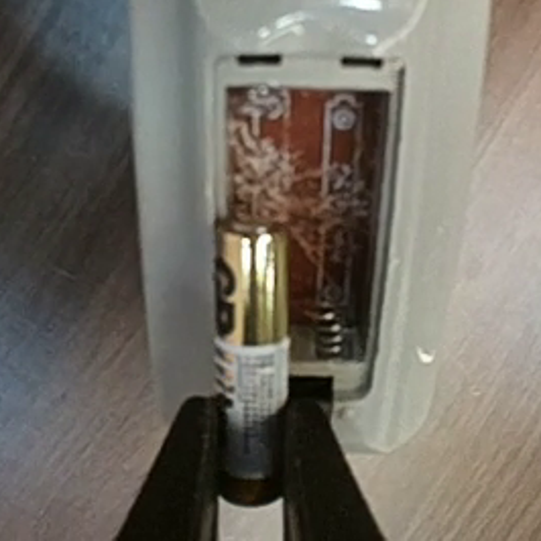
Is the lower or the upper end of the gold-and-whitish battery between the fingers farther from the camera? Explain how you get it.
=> Ends: lower <252, 503>; upper <251, 222>
Axis, upper to lower (right, down, forward): x=0.00, y=0.96, z=0.29
Result: lower
